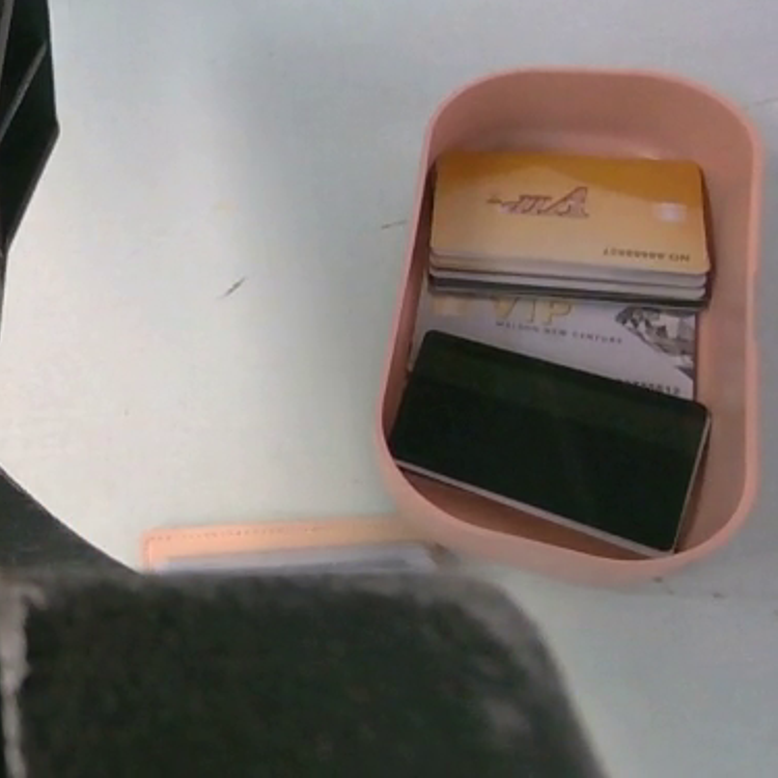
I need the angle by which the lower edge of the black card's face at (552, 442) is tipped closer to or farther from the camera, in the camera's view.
20° closer to the camera.
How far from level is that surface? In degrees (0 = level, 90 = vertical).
1°.
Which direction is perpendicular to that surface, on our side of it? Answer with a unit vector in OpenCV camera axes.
x=0.06, y=-0.38, z=-0.92
